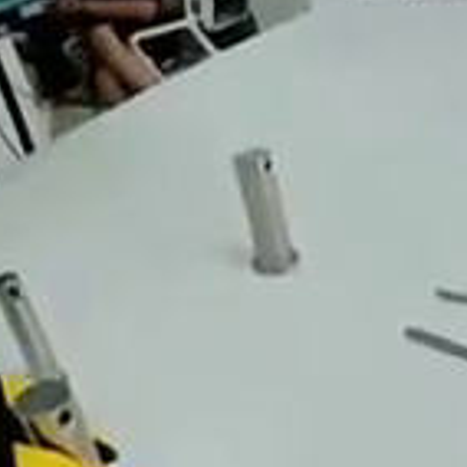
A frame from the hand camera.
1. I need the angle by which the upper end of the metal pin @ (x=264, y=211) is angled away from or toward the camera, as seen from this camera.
23° toward
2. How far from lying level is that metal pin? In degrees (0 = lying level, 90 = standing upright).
89°
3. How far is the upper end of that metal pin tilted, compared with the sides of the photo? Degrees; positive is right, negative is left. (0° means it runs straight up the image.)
-13
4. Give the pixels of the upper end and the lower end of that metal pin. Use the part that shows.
(x=249, y=149) and (x=278, y=274)
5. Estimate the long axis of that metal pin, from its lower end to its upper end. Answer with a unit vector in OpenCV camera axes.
(-0.22, -0.89, -0.41)
